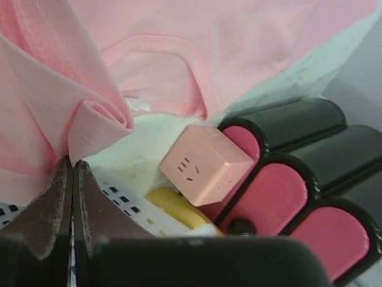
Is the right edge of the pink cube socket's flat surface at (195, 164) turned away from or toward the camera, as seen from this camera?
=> Toward
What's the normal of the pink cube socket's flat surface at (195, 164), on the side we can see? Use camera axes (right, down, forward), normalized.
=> x=-0.53, y=-0.02, z=-0.84
